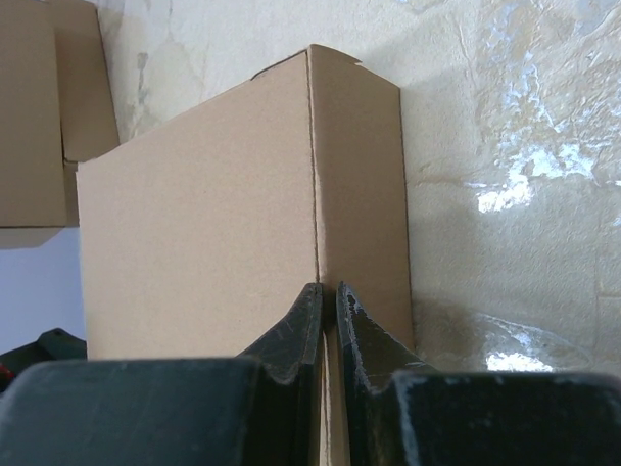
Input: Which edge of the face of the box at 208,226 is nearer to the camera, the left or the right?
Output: the right edge
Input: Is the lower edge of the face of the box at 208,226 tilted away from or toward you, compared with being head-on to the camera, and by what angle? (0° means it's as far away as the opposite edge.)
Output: 2 degrees away from me
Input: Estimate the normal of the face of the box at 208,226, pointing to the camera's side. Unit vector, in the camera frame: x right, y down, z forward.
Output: [-0.68, 0.03, -0.73]
